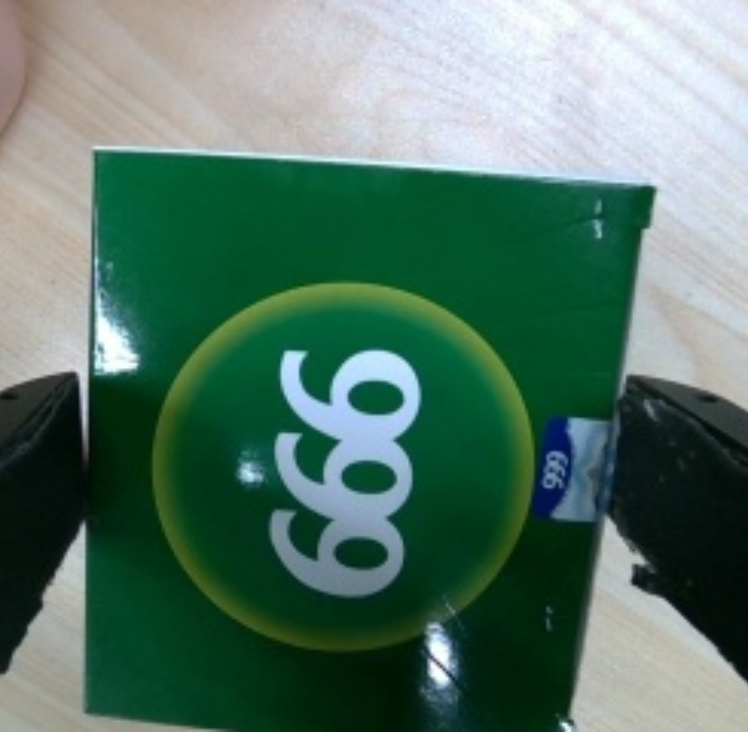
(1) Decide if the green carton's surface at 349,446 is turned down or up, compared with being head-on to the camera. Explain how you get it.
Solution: Normal (right, down, forward): x=0.06, y=0.18, z=-0.98
Result: Down.
